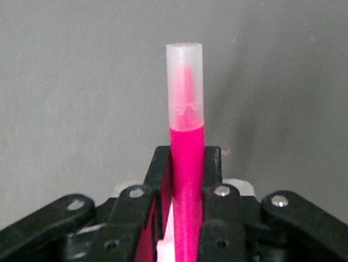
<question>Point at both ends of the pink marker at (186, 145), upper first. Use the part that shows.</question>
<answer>(186, 44) and (187, 261)</answer>
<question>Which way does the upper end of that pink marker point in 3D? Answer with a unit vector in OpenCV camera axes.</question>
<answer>(-0.02, -0.96, -0.28)</answer>
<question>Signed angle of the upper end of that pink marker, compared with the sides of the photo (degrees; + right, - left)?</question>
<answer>0</answer>
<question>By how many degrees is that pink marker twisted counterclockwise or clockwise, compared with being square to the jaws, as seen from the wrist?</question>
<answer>Clockwise by 1°.</answer>
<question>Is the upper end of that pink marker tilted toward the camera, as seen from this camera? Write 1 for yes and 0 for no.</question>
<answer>1</answer>
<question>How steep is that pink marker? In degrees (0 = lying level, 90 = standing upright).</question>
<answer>12°.</answer>
